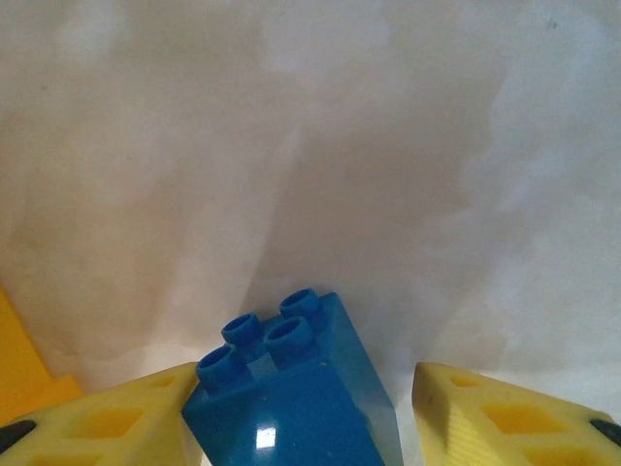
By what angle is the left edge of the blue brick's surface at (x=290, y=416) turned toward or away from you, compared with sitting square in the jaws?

5 deg away

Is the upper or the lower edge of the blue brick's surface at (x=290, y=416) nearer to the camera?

Upper

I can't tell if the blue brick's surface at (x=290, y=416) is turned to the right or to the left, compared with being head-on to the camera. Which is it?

Left

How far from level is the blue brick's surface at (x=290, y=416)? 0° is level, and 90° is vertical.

1 deg

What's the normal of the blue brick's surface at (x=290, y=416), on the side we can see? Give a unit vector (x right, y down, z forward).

x=-0.09, y=0.19, z=-0.98

